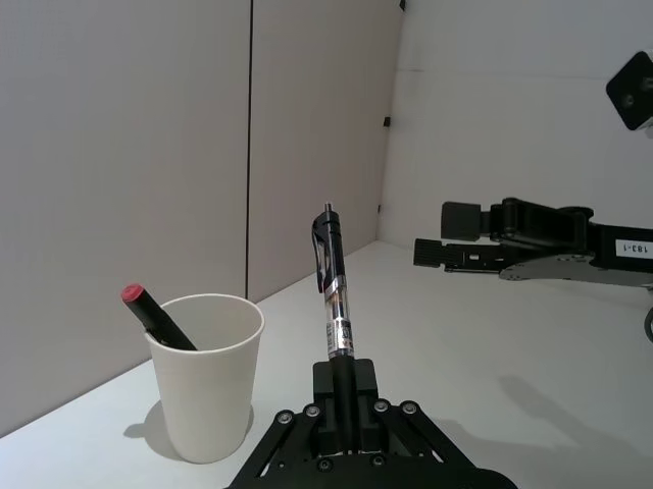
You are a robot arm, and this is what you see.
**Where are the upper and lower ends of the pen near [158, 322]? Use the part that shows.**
[124, 288] and [190, 355]

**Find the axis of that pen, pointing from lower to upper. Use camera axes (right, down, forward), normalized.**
x=-0.37, y=-0.72, z=-0.58

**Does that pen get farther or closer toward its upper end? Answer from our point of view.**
Closer

